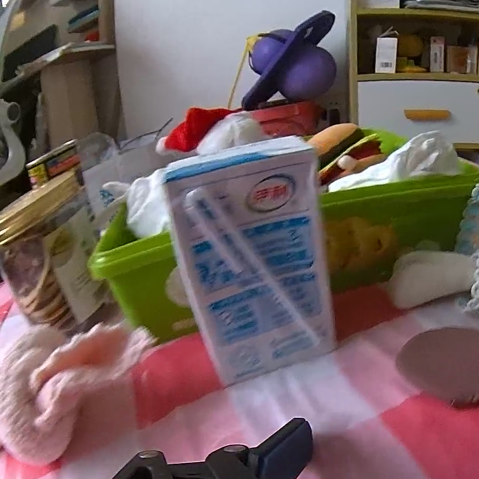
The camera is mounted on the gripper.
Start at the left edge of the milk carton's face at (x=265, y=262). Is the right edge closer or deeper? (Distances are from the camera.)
deeper
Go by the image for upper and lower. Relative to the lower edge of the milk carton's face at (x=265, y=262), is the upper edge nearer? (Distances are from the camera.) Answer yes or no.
yes
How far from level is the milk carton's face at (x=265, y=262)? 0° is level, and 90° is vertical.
89 deg
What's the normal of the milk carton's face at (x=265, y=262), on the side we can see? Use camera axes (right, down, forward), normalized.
[0.14, 0.34, -0.93]
